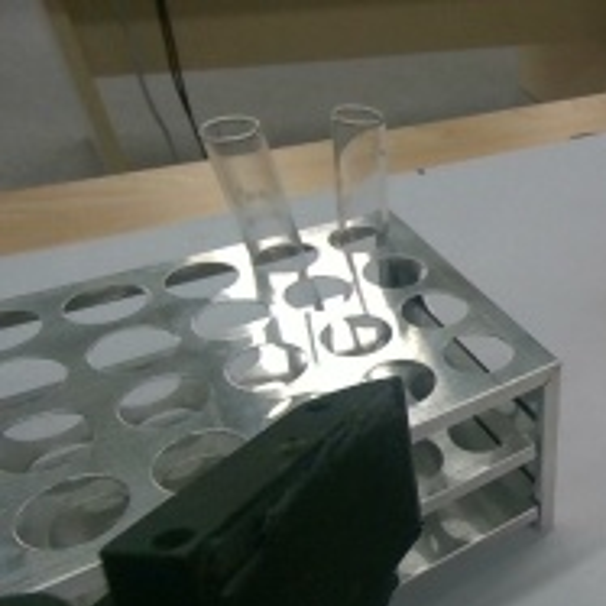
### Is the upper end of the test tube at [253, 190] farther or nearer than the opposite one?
nearer

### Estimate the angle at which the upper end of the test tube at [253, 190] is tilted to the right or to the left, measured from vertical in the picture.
22 degrees left

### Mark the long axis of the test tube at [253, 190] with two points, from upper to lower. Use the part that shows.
[224, 117] and [280, 258]

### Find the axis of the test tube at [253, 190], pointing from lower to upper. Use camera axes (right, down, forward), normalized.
x=-0.26, y=-0.78, z=-0.57

